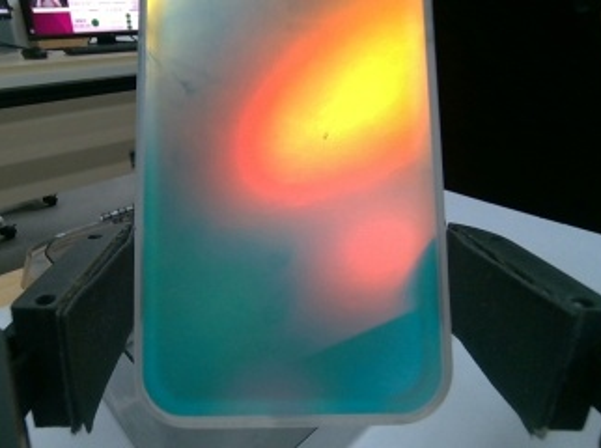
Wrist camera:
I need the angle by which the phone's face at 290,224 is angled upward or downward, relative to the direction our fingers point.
23 degrees up
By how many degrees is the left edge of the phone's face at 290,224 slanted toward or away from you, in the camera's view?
6 degrees toward
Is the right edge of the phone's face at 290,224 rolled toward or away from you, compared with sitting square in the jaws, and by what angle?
0 degrees
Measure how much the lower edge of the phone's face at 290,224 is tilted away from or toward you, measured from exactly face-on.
4 degrees toward
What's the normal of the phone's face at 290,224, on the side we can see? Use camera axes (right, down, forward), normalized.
x=0.13, y=-0.08, z=-0.99
